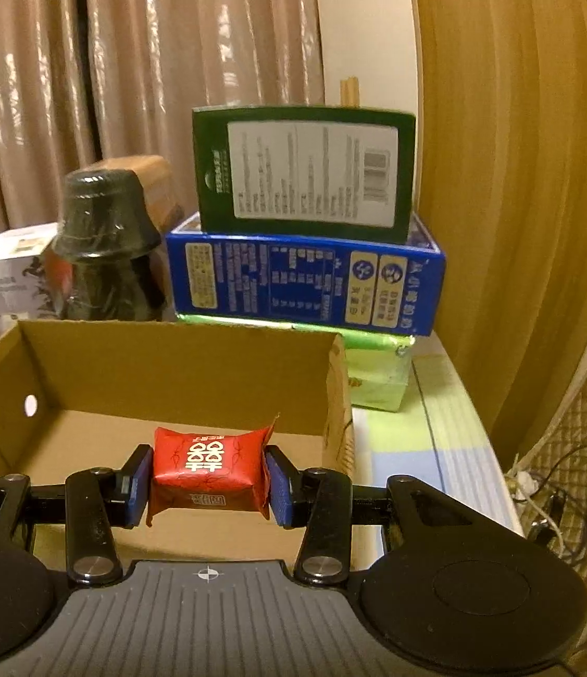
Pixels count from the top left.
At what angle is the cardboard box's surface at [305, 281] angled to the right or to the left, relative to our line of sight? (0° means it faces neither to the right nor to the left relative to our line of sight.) to the left by 6 degrees
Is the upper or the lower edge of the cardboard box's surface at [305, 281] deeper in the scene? the lower edge
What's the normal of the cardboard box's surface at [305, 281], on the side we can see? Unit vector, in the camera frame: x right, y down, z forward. x=-0.13, y=0.53, z=-0.84
